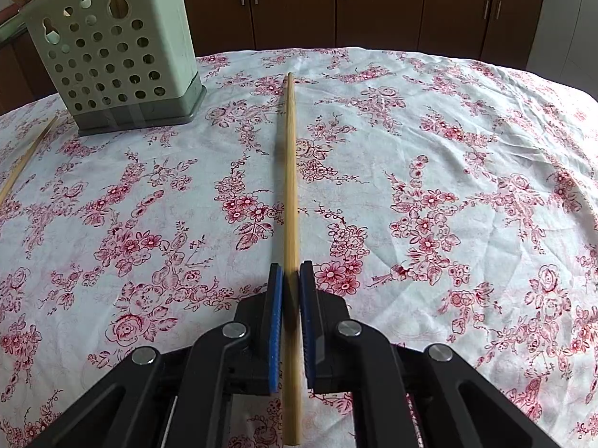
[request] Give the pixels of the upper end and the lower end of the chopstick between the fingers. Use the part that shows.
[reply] (290, 72) and (293, 445)
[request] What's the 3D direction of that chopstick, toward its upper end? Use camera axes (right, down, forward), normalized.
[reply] x=-0.02, y=-0.82, z=0.57
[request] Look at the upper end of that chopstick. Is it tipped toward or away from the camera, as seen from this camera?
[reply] Away.
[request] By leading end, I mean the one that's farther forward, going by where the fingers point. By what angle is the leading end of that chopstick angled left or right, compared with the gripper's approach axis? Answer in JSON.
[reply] {"direction": "left", "degrees": 1}
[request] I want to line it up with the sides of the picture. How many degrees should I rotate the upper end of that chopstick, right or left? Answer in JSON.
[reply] {"turn": "right", "degrees": 1}
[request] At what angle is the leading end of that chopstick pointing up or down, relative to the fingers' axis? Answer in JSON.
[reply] {"direction": "up", "degrees": 35}
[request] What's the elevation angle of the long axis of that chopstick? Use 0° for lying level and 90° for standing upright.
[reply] 1 degree.
